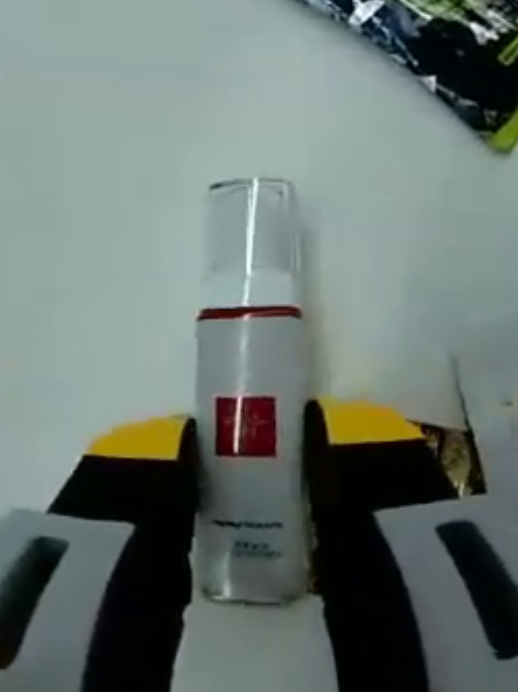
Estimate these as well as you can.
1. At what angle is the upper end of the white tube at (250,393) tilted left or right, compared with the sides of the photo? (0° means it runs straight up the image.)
right by 1°
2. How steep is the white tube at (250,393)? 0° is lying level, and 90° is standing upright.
1°
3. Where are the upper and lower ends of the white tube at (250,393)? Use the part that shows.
(252,179) and (248,602)
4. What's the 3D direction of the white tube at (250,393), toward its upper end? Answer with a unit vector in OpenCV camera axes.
x=0.00, y=-0.99, z=0.14
